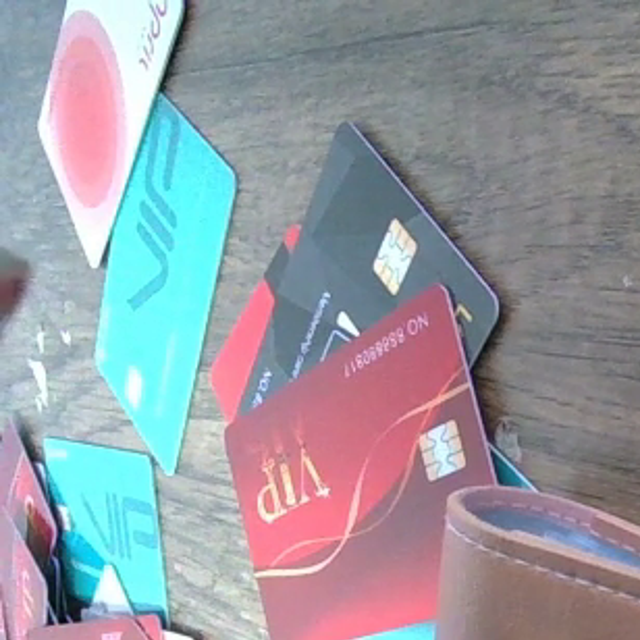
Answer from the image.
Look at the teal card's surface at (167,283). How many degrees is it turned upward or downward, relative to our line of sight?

0°

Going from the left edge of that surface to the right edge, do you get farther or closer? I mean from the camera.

Closer

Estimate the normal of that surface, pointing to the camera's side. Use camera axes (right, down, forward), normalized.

[-0.86, 0.01, -0.51]

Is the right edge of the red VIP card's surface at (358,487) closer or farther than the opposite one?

Closer

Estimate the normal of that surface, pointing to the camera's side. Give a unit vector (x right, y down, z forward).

[-0.86, -0.02, -0.52]

